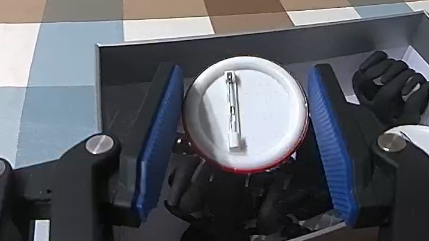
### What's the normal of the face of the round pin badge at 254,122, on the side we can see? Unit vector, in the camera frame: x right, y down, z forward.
x=-0.16, y=-0.32, z=-0.93

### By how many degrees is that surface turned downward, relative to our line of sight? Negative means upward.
-19

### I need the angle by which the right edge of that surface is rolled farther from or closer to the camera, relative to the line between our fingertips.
6 deg closer to the camera.

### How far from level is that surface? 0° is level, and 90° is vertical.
23 deg.

